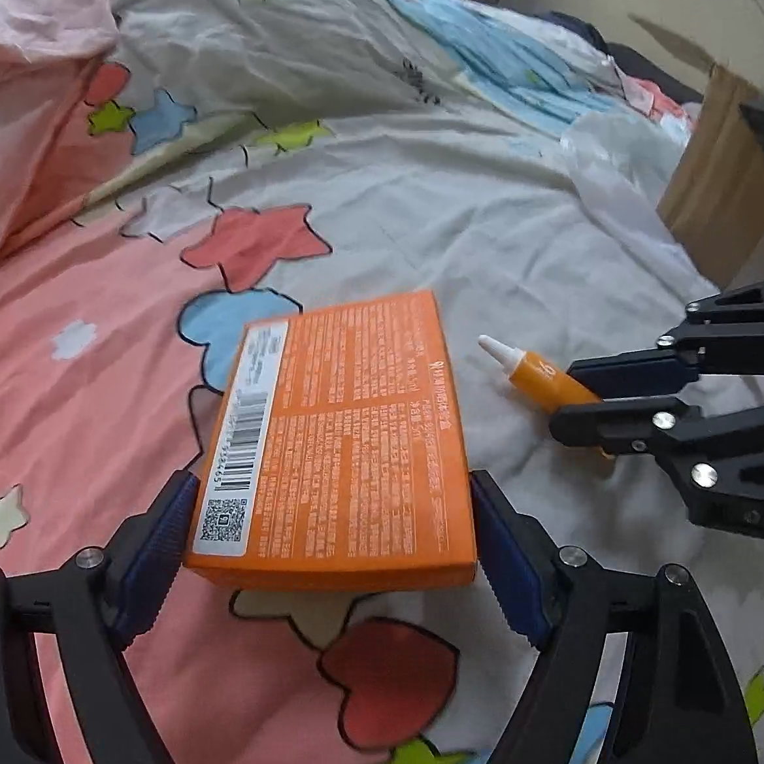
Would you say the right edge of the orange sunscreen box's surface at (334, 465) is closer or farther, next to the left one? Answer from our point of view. closer
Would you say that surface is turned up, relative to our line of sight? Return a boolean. true
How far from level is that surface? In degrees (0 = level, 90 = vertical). 14°
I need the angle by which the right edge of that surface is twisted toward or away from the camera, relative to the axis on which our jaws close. toward the camera by 14°
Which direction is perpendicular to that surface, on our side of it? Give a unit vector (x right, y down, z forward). x=-0.12, y=-0.62, z=-0.78
